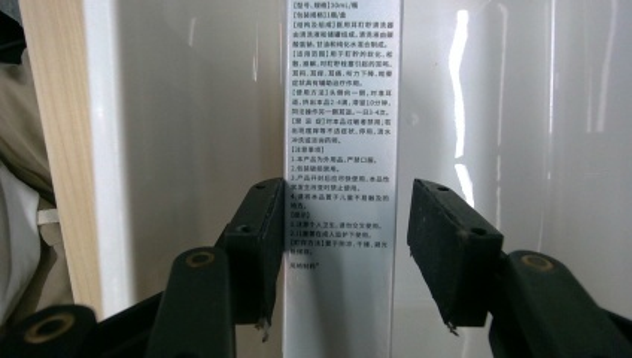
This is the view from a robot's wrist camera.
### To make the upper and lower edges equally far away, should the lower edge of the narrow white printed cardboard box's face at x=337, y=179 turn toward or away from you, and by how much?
Turn it toward me by 1 degree.

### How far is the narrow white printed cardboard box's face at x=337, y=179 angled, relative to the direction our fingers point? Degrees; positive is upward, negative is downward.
17

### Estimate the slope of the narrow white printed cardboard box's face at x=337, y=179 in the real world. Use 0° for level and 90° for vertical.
3 degrees.

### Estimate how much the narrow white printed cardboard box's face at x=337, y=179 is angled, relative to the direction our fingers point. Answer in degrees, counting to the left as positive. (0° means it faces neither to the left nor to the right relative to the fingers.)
4

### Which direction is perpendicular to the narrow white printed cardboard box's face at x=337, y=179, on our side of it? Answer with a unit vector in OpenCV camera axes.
[-0.05, 0.02, -1.00]

